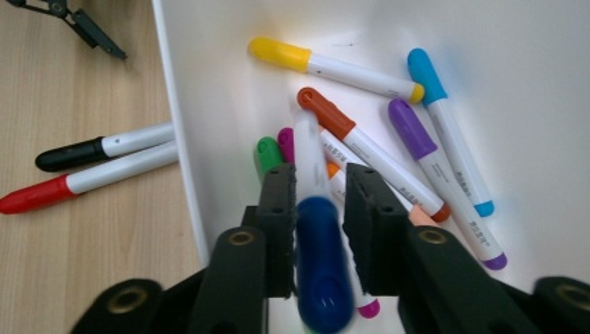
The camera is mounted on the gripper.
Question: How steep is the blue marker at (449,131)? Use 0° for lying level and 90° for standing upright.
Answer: 1°

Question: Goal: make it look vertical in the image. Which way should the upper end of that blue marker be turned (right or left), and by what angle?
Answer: turn it 24° right

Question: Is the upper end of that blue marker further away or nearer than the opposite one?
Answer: further away

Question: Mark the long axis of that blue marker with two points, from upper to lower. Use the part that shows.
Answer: (413,49) and (486,216)

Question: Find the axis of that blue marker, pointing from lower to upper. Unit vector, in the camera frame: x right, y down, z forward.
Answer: [-0.29, -0.93, 0.21]

